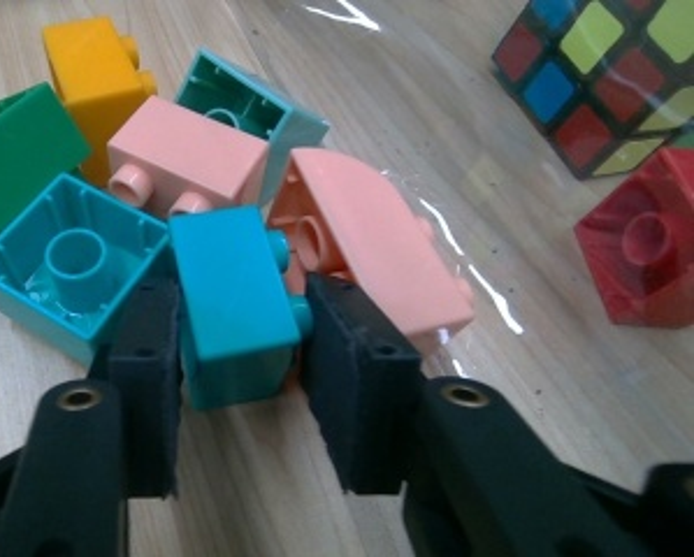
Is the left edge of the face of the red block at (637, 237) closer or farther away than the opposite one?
farther away
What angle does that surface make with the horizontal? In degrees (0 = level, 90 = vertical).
90 degrees
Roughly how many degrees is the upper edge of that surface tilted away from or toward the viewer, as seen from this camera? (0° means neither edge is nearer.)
4 degrees away from the viewer
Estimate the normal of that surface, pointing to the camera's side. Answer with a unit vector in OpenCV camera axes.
(-0.95, -0.03, -0.30)
